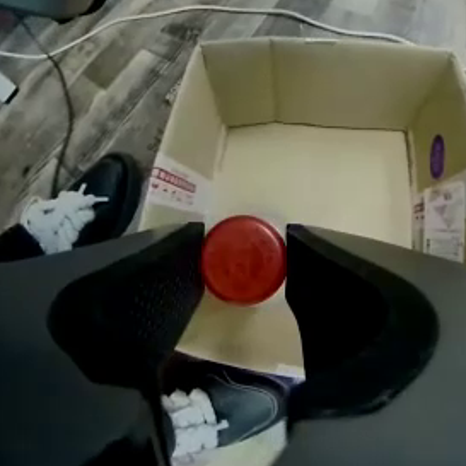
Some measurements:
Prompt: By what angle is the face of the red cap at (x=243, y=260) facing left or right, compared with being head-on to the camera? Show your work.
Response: Normal (right, down, forward): (-0.11, 0.02, -0.99)
Result: 4 degrees left

